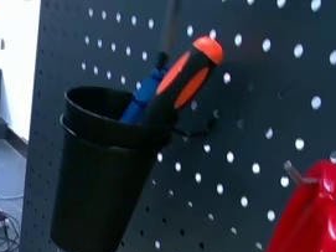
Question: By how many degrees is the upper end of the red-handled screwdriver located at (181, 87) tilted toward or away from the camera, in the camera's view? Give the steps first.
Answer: Ends: upper (213, 39); lower (151, 130)
Axis, lower to upper (right, down, forward): (0.56, -0.82, -0.10)
Result: Toward by 2 degrees.

